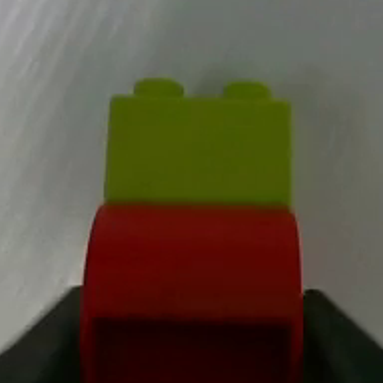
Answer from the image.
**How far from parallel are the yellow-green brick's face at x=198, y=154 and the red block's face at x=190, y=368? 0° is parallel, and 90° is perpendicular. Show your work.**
Normal (right, down, forward): [-0.02, -0.24, -0.97]
Other normal: [-0.05, 0.34, -0.94]
Result: 34 degrees.

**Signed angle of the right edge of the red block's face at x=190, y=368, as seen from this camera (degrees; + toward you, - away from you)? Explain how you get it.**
Normal (right, down, forward): [-0.05, 0.34, -0.94]
Result: 3

